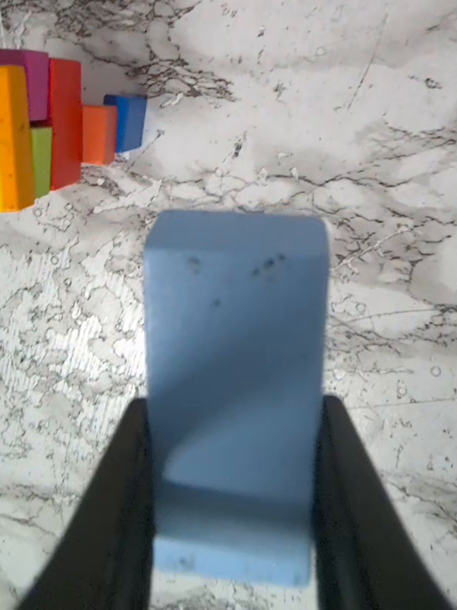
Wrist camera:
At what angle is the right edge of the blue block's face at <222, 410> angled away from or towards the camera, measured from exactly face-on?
8 degrees towards.
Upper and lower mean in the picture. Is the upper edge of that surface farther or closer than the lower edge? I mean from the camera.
Closer.
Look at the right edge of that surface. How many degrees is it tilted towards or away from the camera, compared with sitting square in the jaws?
5 degrees towards.
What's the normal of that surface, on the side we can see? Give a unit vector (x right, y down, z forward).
x=-0.10, y=0.46, z=-0.88
